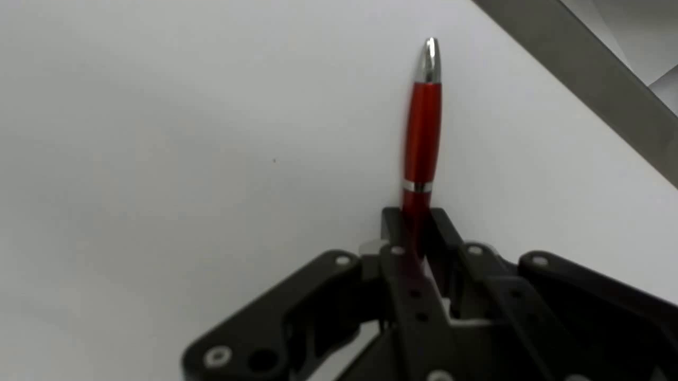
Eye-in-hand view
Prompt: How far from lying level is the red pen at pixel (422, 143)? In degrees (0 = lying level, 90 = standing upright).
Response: 4°

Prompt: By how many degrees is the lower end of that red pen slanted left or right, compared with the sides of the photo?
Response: 6° left

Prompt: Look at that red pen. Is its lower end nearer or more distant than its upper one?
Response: More distant

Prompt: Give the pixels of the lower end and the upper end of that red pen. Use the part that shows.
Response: (412, 241) and (433, 37)

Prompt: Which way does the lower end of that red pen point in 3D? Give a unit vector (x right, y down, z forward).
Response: (-0.04, 0.95, 0.30)

